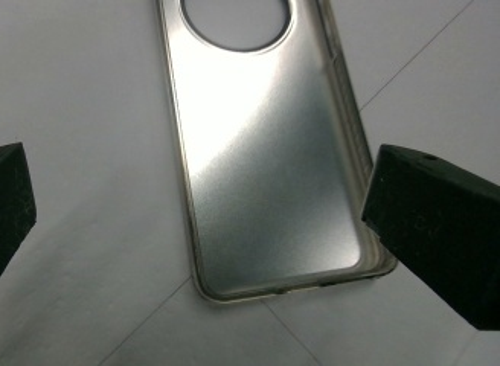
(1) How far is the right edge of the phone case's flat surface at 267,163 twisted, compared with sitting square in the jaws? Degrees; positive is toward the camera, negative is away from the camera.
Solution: -5
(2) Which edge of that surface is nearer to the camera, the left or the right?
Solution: the left edge
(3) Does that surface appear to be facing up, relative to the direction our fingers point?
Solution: yes
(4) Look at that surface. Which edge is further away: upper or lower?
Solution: the upper edge
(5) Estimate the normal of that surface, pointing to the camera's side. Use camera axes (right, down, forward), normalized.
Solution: x=0.29, y=-0.24, z=-0.92
